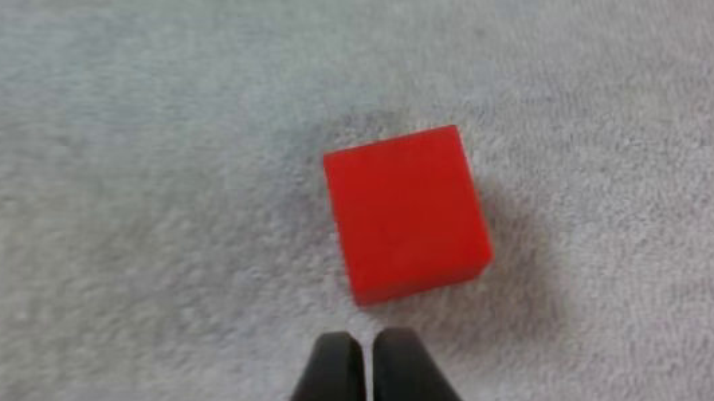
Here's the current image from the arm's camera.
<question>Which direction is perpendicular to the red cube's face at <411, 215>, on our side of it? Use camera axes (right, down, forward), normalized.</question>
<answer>x=0.02, y=-0.20, z=-0.98</answer>
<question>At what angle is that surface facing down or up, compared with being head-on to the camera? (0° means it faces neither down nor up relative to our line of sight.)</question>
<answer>Up by 11 degrees</answer>
